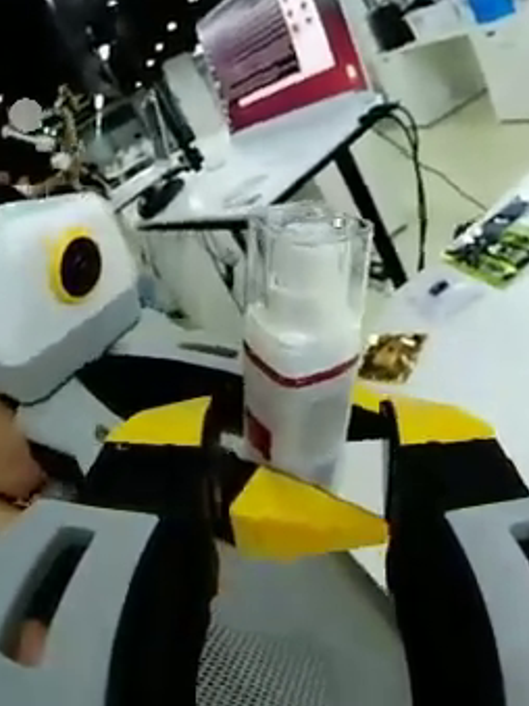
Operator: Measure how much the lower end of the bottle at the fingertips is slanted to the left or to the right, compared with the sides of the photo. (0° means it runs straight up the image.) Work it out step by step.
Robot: Ends: lower <289, 483>; upper <312, 204>
Result: 5 deg left
